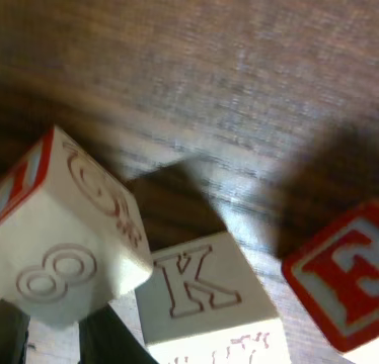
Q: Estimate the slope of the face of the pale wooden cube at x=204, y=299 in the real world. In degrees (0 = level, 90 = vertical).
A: 89 degrees
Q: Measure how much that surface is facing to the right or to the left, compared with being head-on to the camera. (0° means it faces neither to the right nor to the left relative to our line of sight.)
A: left by 13 degrees
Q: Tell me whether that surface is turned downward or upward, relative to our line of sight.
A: up
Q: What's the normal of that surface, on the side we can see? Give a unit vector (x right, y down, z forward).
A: (-0.24, -0.80, -0.55)
